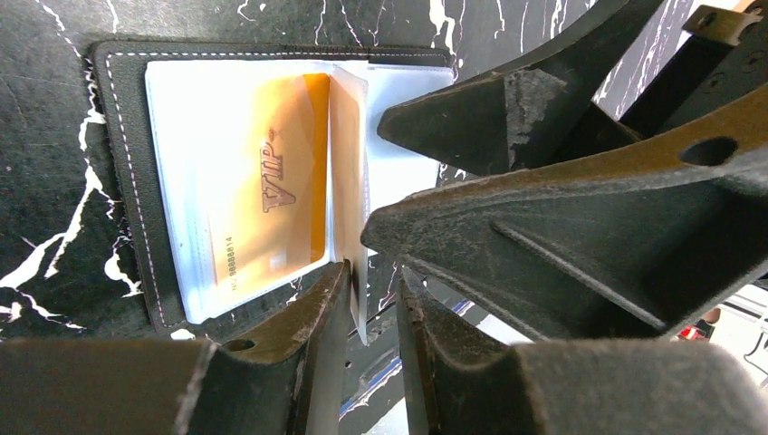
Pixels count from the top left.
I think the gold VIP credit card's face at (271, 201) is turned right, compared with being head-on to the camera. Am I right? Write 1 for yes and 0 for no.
1
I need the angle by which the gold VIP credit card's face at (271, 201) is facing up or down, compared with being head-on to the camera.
down by 24 degrees
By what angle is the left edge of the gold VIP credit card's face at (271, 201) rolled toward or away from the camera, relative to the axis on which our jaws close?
toward the camera by 46 degrees
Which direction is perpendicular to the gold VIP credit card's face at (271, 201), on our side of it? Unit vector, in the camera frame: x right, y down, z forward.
x=0.73, y=0.37, z=-0.58
